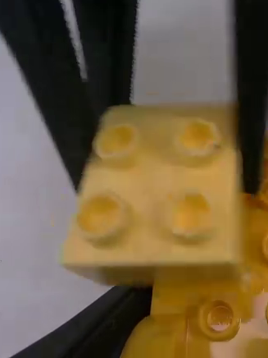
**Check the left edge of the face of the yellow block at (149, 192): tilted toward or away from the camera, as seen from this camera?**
away

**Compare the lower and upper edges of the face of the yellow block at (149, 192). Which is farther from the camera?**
upper

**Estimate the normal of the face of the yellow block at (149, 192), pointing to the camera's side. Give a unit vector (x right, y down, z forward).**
[-0.35, -0.42, -0.84]

